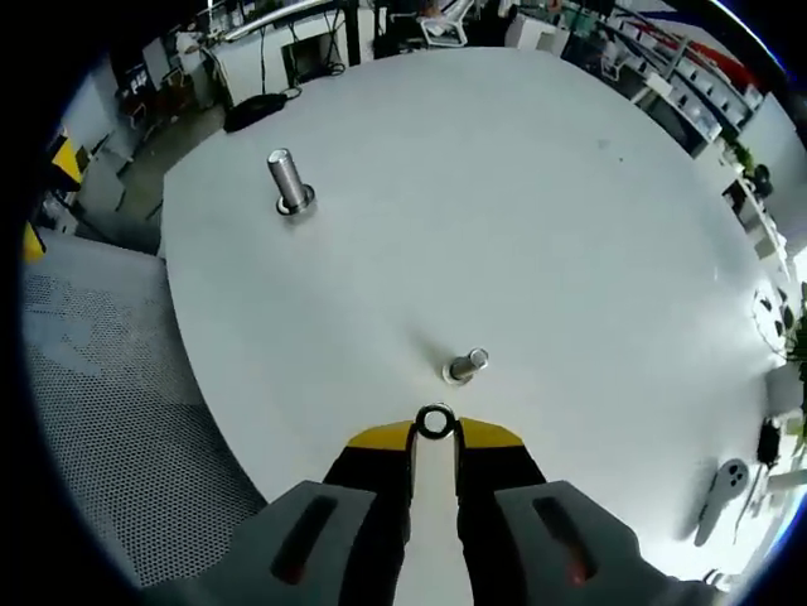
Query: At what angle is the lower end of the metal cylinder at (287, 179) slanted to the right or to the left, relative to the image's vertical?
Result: 23 degrees right
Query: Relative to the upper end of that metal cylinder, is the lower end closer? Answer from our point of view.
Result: no
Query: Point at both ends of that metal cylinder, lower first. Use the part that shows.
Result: (300, 209) and (275, 150)
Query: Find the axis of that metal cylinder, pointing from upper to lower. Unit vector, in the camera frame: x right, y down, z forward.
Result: [0.03, 0.41, 0.91]
